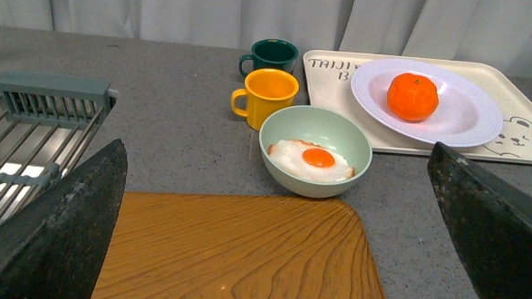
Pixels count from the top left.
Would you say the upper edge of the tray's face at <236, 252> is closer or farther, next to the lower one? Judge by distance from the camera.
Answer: farther
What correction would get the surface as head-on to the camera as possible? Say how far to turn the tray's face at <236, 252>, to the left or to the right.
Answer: turn it left by 3°
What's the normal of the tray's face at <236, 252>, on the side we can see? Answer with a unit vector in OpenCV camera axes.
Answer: x=0.10, y=-0.74, z=-0.66
